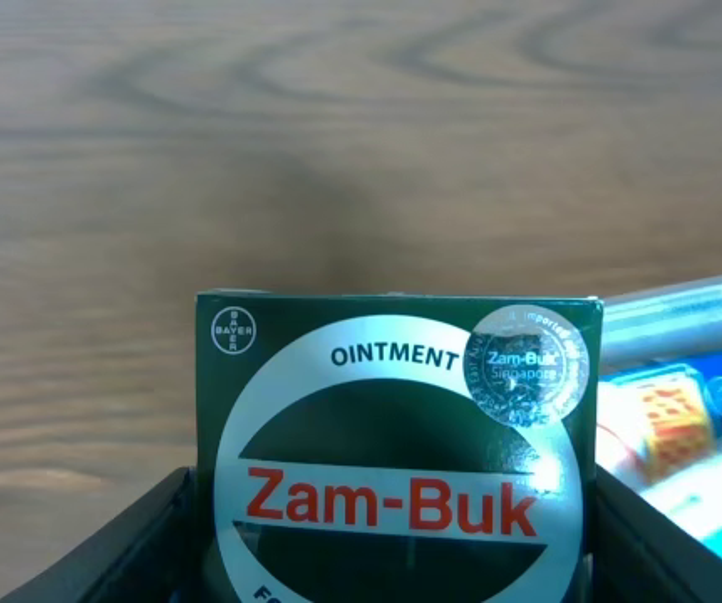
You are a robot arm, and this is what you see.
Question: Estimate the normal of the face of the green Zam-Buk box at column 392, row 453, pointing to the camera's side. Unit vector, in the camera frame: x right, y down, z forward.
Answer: (-0.16, -0.06, -0.98)

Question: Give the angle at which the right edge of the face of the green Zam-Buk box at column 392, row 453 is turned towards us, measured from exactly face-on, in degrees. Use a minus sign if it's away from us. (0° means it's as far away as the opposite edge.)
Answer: 6

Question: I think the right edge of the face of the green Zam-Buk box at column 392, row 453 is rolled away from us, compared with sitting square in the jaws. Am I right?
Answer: no

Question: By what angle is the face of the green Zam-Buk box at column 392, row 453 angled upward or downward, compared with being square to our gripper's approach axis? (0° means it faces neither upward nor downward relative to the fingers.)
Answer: 29 degrees upward

